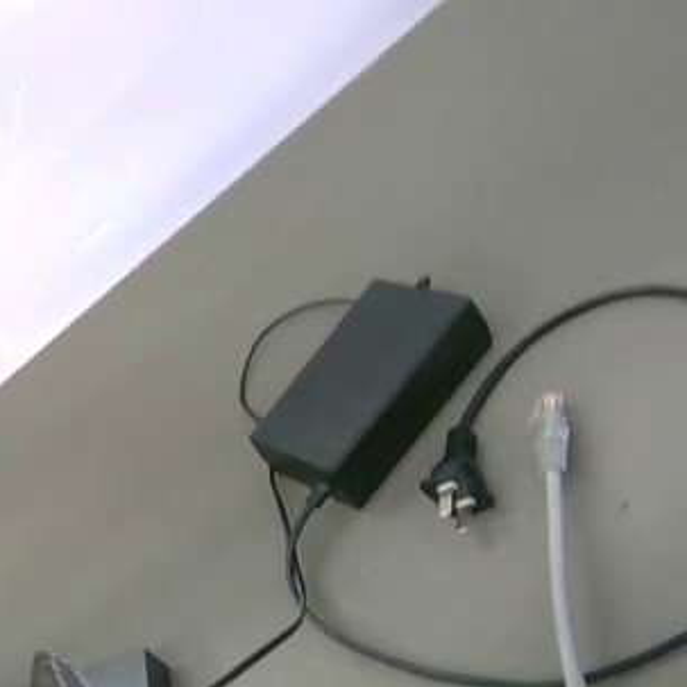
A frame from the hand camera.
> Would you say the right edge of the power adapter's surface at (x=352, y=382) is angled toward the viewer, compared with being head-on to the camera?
yes
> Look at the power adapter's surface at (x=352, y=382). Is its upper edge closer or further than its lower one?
further
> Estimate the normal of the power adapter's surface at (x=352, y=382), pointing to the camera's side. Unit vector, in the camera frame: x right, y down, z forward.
(-0.37, -0.61, -0.70)
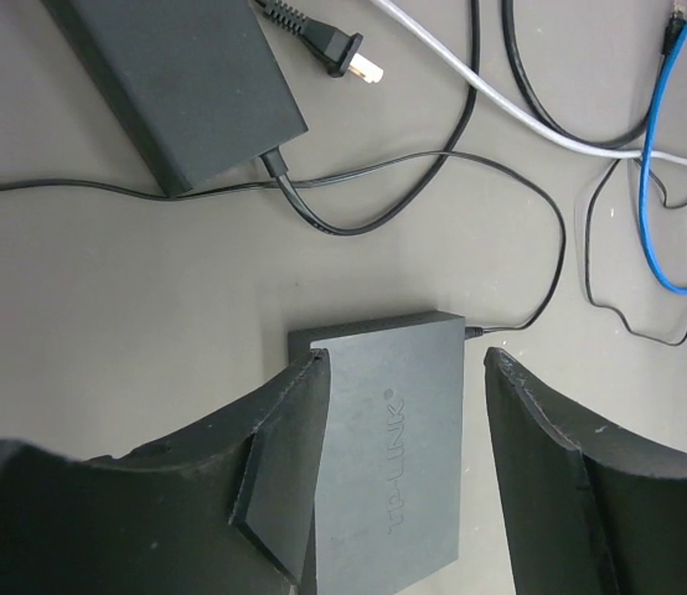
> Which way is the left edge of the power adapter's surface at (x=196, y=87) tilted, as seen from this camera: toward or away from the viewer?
toward the viewer
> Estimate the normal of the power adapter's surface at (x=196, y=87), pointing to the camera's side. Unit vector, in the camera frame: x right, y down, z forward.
(0.49, 0.14, -0.86)
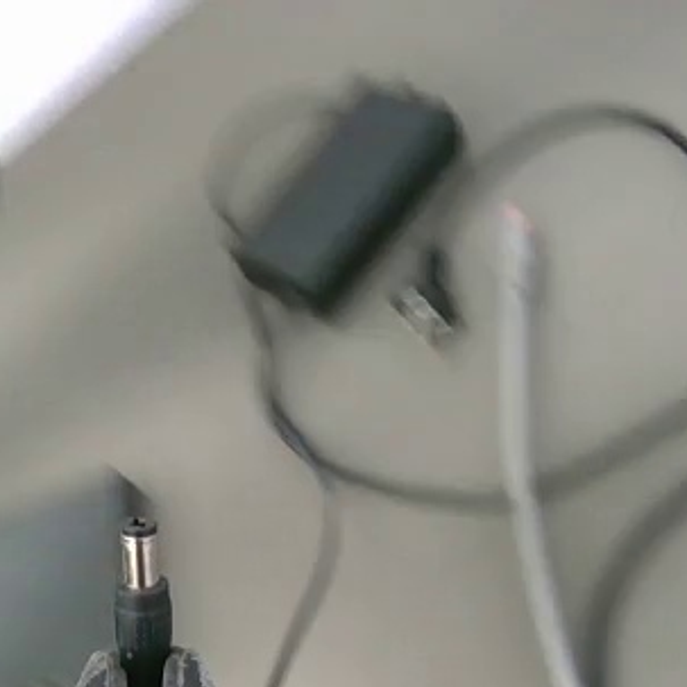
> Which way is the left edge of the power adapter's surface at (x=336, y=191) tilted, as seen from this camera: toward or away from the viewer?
away from the viewer
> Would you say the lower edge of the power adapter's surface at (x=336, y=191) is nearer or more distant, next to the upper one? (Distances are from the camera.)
nearer
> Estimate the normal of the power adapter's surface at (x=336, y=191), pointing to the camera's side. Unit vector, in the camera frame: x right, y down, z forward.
(-0.28, -0.51, -0.81)
